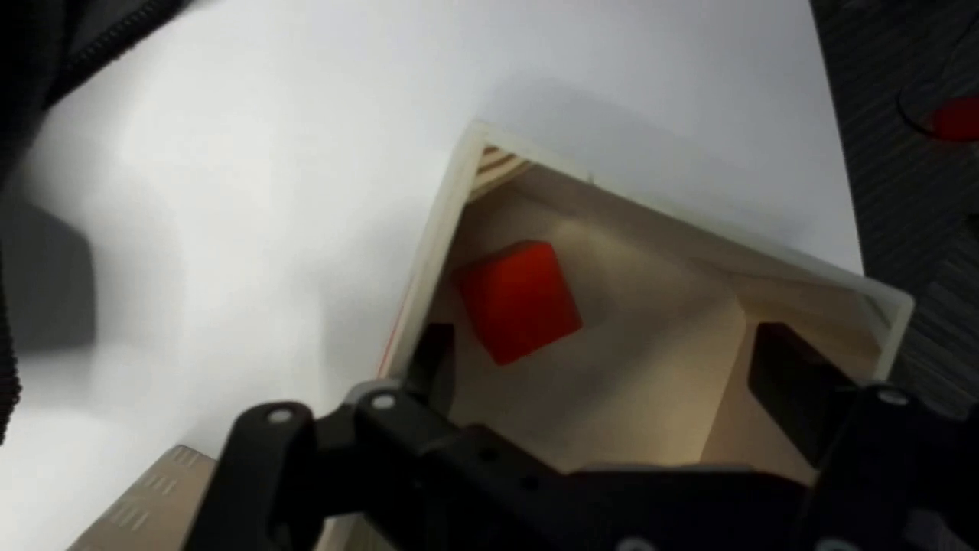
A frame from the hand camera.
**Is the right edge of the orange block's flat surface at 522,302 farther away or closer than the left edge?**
Farther away.

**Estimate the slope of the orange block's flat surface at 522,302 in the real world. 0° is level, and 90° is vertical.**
4°.

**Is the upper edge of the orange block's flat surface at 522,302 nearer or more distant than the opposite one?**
Nearer.

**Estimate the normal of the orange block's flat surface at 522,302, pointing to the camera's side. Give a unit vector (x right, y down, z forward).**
x=0.15, y=0.15, z=-0.98

